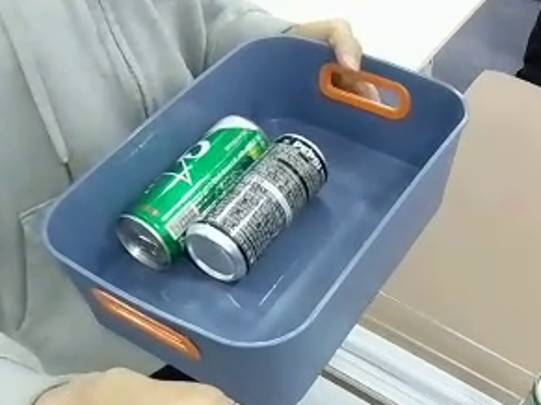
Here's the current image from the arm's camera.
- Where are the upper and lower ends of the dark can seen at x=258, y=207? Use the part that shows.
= x=317, y=147 and x=200, y=268
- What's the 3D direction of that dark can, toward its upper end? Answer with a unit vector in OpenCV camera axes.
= (0.58, -0.61, 0.54)
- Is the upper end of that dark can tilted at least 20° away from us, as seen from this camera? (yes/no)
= yes
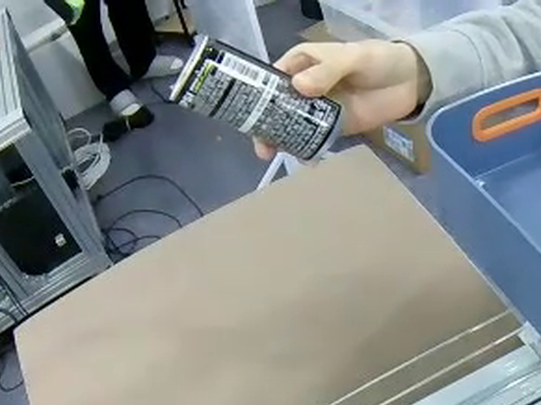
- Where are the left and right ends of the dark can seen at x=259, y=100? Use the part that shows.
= x=183, y=61 and x=333, y=141
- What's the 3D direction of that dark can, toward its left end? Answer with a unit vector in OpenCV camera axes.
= (-0.85, -0.44, -0.30)
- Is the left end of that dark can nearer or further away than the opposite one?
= nearer
